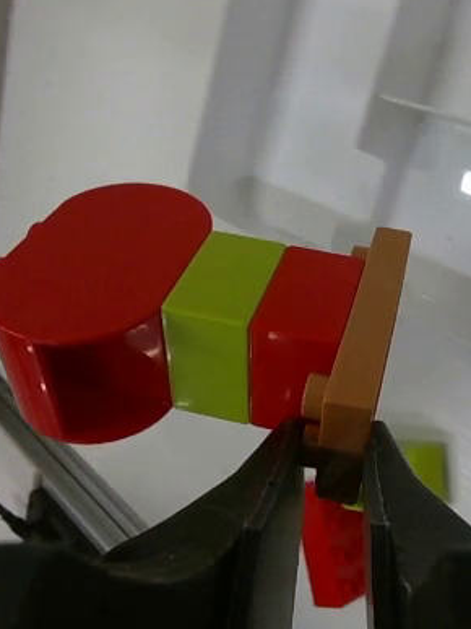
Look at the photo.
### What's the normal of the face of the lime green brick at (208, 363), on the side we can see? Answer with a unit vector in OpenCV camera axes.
(-0.30, 0.57, -0.76)

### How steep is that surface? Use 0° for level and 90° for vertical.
43 deg

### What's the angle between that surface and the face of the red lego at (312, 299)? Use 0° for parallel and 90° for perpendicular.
87 deg

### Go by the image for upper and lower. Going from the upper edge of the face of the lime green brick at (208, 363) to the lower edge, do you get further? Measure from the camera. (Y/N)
Y

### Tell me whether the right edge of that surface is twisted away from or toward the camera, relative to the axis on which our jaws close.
toward

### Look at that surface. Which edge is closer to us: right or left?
right

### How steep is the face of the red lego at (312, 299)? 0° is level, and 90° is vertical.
67 deg

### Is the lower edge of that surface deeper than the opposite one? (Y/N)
N

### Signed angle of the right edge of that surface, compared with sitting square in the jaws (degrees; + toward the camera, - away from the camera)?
-8

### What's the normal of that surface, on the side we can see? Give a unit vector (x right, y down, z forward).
(0.01, -0.77, -0.64)

